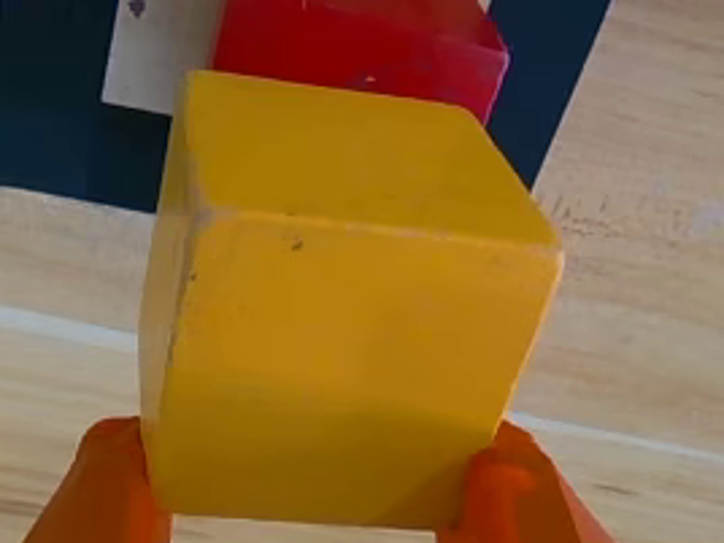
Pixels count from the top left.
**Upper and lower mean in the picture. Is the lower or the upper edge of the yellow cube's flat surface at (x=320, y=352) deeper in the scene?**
lower

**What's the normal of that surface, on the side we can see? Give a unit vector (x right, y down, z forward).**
(0.12, 0.52, -0.85)

